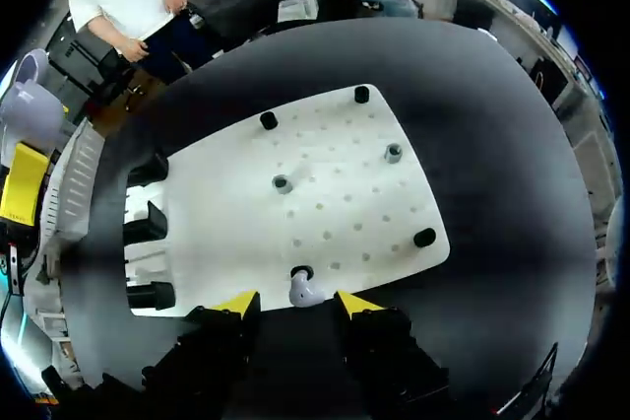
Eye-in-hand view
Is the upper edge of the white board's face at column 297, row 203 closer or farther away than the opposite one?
farther away
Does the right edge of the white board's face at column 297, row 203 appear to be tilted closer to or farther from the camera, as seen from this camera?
closer
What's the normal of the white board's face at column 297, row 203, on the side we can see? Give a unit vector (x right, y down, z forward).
(-0.14, -0.26, -0.96)
